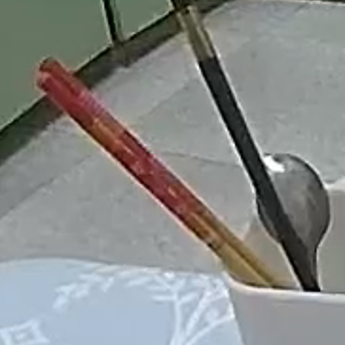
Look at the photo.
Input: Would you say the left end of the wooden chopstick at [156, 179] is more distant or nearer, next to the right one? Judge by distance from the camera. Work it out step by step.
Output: Ends: left [40, 64]; right [276, 292]
Axis, right to left (right, down, forward): (-0.65, -0.63, -0.42)
Result: nearer
